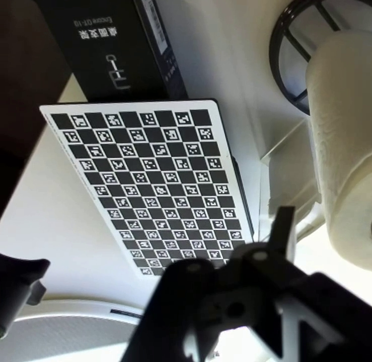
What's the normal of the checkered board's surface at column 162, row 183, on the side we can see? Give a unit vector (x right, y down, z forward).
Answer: [-0.33, 0.61, -0.72]
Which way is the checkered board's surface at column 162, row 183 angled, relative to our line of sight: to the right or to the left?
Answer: Left
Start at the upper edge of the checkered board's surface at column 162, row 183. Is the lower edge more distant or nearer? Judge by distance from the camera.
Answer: More distant
